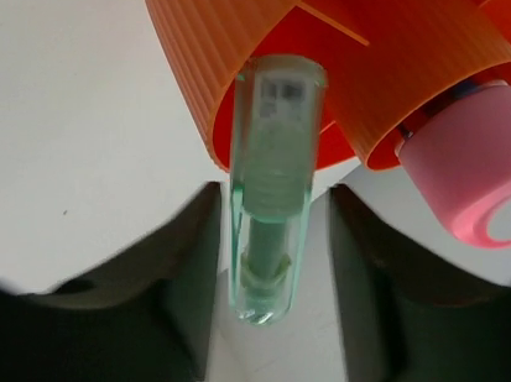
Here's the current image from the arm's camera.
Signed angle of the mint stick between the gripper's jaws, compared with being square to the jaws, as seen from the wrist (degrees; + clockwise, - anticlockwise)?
6
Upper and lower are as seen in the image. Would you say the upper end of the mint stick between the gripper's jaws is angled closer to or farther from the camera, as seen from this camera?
closer
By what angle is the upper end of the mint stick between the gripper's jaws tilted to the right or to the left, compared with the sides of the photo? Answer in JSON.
{"direction": "right", "degrees": 5}
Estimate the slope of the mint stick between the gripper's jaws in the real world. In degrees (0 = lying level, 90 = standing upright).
39°
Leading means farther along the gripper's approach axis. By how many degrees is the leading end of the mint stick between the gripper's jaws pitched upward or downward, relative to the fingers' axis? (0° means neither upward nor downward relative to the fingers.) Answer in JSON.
{"direction": "up", "degrees": 57}
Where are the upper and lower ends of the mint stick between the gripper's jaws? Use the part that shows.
column 281, row 54 and column 259, row 324
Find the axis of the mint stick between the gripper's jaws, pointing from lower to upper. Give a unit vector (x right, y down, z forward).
(0.07, -0.91, -0.42)
